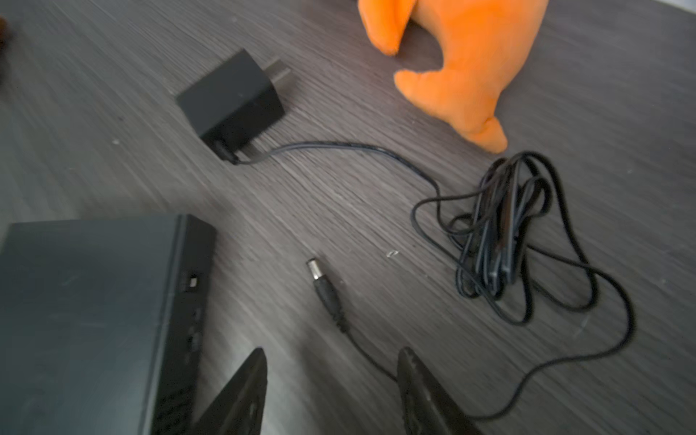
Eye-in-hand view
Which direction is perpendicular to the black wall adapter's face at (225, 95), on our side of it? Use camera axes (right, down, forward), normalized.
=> [-0.08, -0.30, -0.95]
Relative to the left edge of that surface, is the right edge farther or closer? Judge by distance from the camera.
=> Closer
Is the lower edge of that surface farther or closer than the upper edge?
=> Closer
